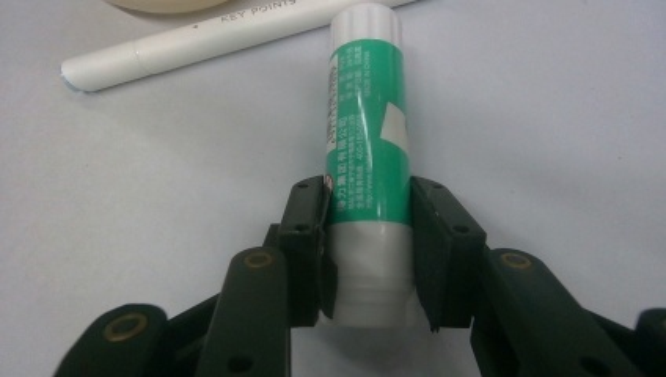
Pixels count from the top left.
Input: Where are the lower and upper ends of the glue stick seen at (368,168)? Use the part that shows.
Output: (376,326) and (361,4)
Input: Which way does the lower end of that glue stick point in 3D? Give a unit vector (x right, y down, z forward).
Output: (0.03, 0.99, -0.13)
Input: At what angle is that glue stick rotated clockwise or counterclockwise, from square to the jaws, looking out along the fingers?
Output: counterclockwise by 2°
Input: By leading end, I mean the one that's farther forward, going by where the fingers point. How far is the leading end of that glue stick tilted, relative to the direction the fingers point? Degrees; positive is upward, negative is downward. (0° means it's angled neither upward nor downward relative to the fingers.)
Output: 65
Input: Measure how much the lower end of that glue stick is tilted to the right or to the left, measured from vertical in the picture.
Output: to the right by 3°
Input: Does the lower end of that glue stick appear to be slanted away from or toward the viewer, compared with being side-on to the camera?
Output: toward the viewer
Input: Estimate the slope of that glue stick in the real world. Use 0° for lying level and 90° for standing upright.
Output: 8°
